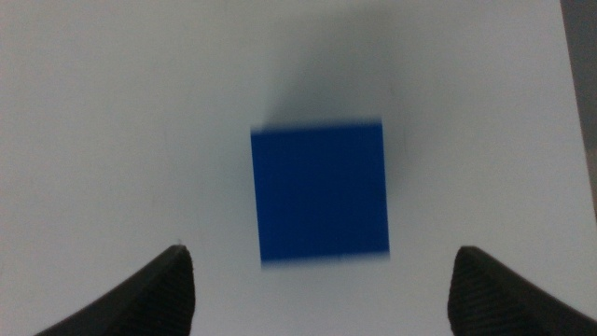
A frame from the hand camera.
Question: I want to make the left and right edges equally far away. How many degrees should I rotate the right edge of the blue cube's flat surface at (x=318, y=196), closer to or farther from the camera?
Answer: Turn it closer to the camera by 4 degrees.

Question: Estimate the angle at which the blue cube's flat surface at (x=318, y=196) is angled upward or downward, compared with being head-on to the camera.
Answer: Down by 5 degrees.

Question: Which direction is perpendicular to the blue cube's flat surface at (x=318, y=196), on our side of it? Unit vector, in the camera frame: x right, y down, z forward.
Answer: [0.02, 0.01, -1.00]

